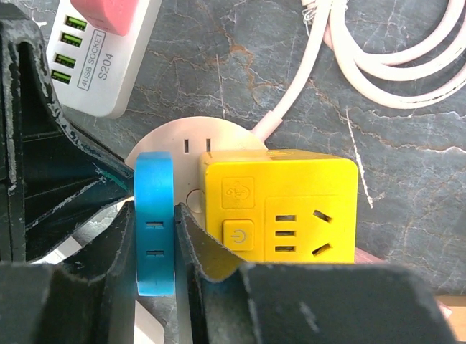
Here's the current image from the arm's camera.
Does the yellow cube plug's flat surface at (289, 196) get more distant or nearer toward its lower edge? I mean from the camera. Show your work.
Normal (right, down, forward): (0.19, 0.10, -0.98)
Result: More distant.
